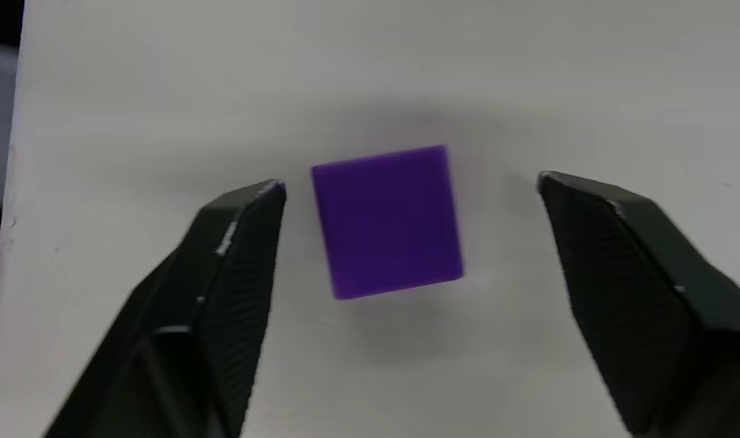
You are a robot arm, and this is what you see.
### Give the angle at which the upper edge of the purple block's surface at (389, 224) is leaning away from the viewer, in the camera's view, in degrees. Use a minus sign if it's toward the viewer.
-6

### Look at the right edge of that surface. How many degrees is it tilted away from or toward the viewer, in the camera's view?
away from the viewer by 5°

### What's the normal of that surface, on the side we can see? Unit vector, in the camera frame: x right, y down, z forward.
(0.05, 0.09, -0.99)

